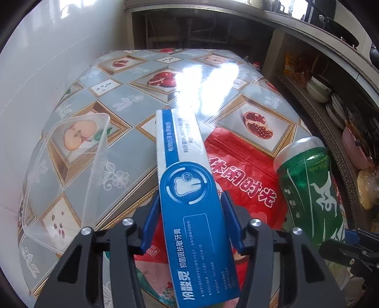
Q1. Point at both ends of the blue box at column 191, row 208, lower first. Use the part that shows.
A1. column 210, row 305 and column 173, row 107

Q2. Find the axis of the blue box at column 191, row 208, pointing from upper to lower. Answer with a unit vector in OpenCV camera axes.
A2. [0.17, 0.77, -0.61]

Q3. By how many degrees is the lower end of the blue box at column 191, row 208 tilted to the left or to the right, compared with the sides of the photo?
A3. 11 degrees right

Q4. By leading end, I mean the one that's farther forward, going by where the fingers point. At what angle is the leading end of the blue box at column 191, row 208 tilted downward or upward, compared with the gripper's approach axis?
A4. 38 degrees up

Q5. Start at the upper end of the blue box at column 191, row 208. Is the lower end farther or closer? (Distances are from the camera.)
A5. closer

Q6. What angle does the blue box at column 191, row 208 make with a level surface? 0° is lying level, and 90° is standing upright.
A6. 5 degrees

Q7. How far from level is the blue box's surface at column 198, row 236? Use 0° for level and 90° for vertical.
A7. 7 degrees

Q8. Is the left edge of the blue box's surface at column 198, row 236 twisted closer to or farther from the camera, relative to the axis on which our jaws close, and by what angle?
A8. 2 degrees farther

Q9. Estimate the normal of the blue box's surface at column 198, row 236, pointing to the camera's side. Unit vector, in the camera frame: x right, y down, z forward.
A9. [-0.02, -0.64, -0.77]

